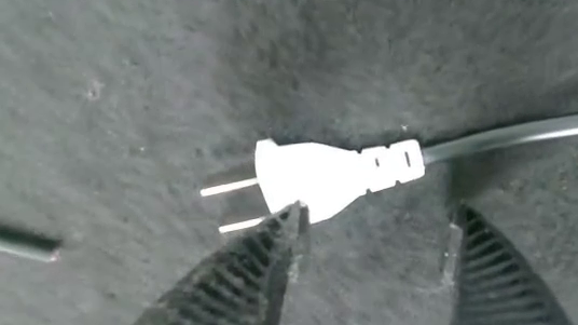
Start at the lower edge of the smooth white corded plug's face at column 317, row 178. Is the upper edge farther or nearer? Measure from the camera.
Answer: nearer
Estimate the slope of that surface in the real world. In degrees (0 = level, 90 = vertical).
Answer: 0 deg
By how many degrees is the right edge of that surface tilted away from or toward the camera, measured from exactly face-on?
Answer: toward by 4 deg
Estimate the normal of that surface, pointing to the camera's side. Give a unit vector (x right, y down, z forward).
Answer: x=-0.11, y=0.53, z=-0.84
